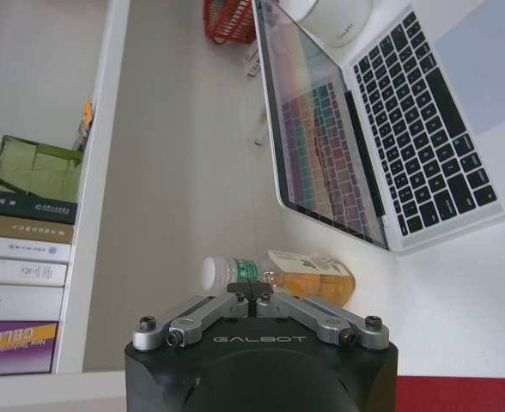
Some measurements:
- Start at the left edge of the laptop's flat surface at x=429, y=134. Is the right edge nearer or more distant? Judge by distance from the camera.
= Nearer.
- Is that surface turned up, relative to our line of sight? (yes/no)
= Yes.
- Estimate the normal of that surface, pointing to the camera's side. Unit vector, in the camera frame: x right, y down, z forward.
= [-0.84, -0.17, -0.51]
